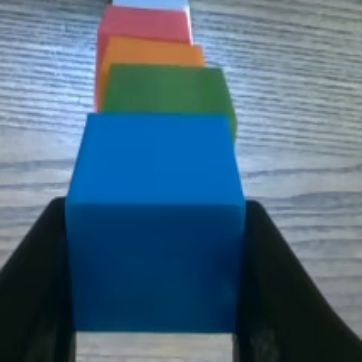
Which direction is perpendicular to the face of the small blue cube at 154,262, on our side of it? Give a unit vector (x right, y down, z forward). x=0.05, y=0.48, z=-0.87
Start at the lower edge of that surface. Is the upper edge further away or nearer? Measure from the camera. nearer
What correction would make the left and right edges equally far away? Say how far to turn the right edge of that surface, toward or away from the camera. 0°
